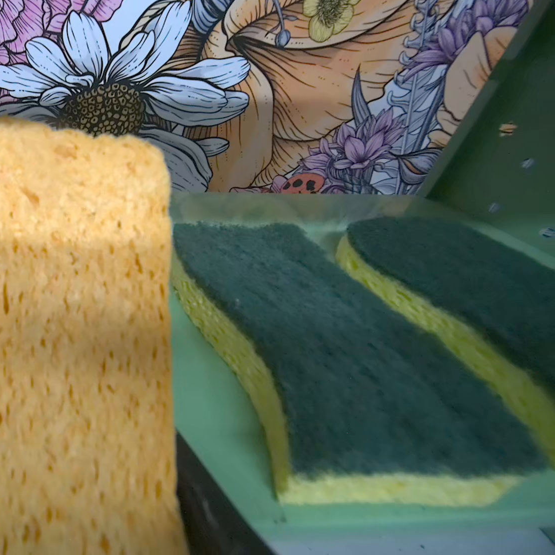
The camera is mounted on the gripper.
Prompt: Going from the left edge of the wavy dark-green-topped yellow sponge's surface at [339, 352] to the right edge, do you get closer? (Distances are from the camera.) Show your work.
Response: Normal (right, down, forward): [0.38, -0.76, -0.53]
Result: No

